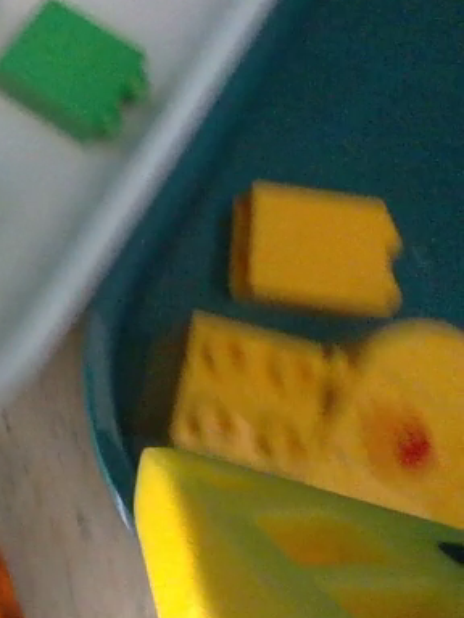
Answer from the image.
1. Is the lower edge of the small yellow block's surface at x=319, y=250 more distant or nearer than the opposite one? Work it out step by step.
Normal (right, down, forward): [0.38, -0.17, -0.91]
Result: Nearer
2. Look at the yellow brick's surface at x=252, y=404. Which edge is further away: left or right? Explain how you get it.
Normal (right, down, forward): [0.36, -0.15, -0.92]
Result: The right edge
